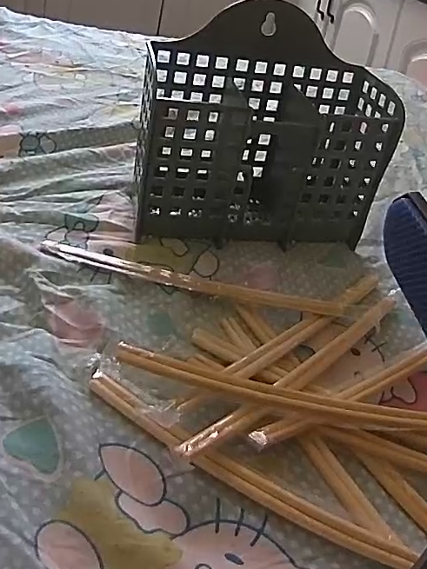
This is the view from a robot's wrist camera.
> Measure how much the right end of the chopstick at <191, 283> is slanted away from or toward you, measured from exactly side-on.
5 degrees toward me.
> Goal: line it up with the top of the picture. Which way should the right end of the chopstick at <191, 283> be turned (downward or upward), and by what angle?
Turn it 12 degrees upward.
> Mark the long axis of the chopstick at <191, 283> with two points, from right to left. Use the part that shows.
<344, 310> and <40, 244>
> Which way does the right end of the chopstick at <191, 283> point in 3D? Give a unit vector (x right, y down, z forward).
(0.98, 0.22, -0.03)
